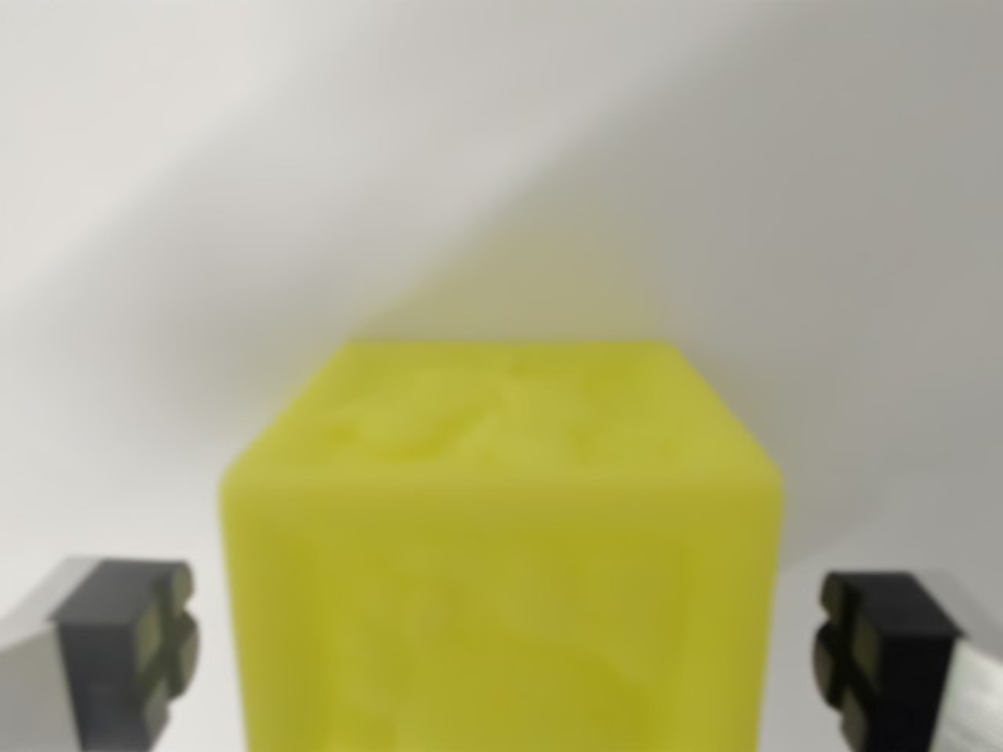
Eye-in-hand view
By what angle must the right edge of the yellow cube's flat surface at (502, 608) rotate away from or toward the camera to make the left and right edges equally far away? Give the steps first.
Normal (right, down, forward): [-0.03, 0.29, -0.96]
Result: turn it 2 degrees away from the camera
